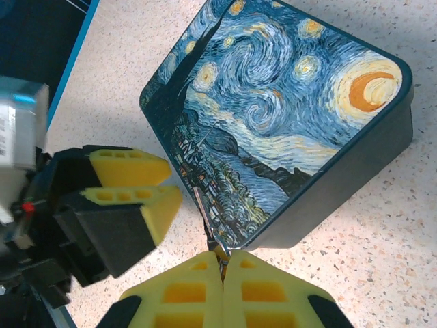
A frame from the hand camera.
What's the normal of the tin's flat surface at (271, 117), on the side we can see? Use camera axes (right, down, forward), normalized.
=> (-0.60, -0.24, -0.76)
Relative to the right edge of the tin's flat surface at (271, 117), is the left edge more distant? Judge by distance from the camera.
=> Yes.
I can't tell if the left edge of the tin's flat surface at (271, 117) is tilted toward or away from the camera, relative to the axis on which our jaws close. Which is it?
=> Away.
